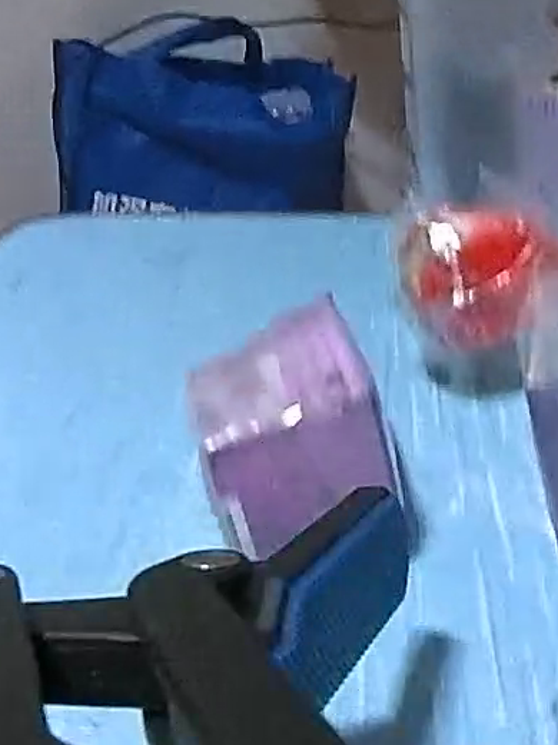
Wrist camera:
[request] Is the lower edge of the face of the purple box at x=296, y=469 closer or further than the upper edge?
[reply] further
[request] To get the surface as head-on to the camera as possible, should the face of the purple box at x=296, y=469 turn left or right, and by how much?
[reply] 0°
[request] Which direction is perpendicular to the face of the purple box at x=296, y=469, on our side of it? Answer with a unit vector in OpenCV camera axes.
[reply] (-0.03, 0.23, -0.97)
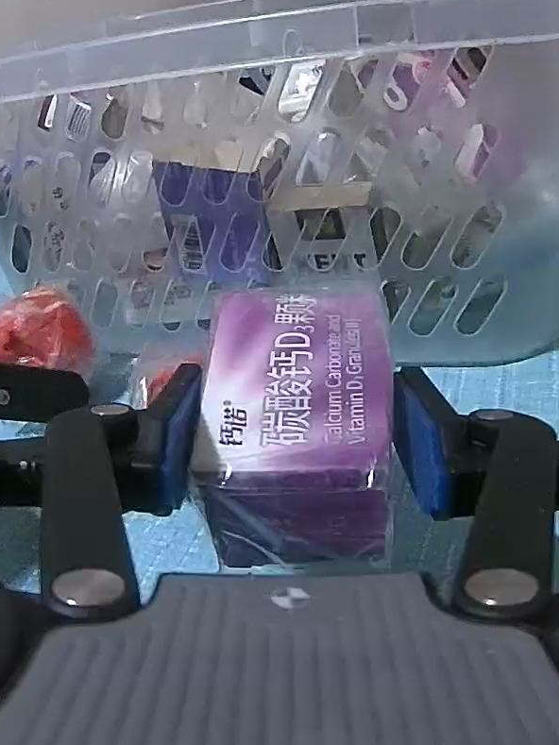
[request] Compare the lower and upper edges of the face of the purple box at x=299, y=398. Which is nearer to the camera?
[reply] lower
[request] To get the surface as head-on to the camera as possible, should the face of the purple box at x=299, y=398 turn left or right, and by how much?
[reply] turn it 3° right
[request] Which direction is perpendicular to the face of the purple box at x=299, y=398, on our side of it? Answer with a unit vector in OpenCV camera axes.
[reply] (-0.06, -0.69, -0.72)
